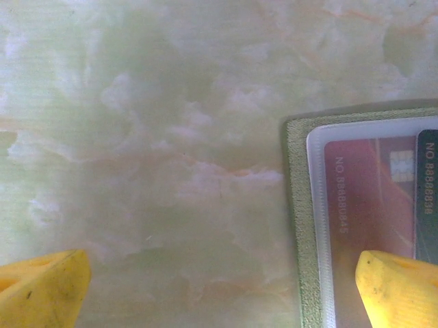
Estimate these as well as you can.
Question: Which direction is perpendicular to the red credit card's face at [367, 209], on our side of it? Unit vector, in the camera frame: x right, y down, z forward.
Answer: x=-0.04, y=-0.02, z=-1.00

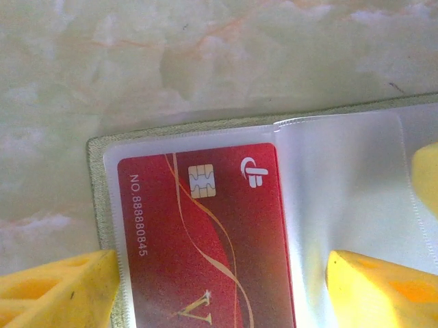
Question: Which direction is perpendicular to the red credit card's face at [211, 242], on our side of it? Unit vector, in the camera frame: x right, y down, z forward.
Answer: x=0.10, y=-0.03, z=-0.99

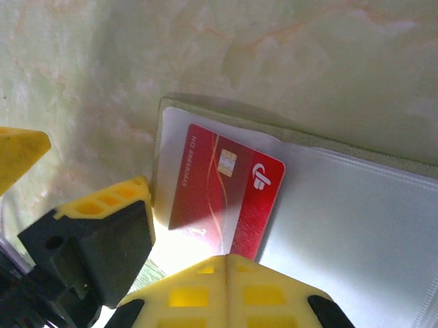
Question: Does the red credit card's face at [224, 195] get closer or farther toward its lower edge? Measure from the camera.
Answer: farther

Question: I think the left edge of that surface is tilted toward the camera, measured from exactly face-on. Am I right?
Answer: no

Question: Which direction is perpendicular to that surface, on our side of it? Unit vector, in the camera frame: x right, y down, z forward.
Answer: x=-0.56, y=0.14, z=-0.82

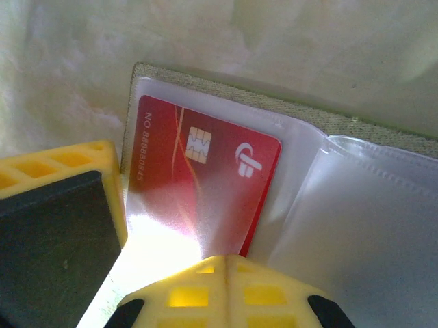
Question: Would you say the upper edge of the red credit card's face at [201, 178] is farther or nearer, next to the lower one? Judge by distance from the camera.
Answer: nearer

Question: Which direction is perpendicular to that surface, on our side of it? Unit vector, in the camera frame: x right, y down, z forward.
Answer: x=-0.45, y=0.16, z=-0.88

